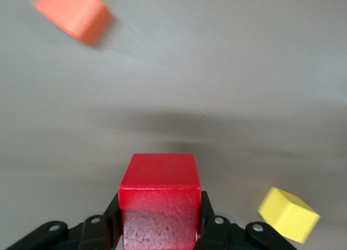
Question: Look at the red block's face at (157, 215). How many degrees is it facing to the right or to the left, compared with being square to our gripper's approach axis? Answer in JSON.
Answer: {"direction": "right", "degrees": 2}

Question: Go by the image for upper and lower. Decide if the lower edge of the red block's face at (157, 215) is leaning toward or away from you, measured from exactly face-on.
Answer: away

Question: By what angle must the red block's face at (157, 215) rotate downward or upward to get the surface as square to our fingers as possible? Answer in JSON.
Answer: {"turn": "up", "degrees": 2}

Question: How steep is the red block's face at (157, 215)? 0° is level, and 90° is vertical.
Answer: 6°

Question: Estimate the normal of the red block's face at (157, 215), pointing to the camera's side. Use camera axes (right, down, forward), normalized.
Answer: x=0.02, y=0.13, z=-0.99

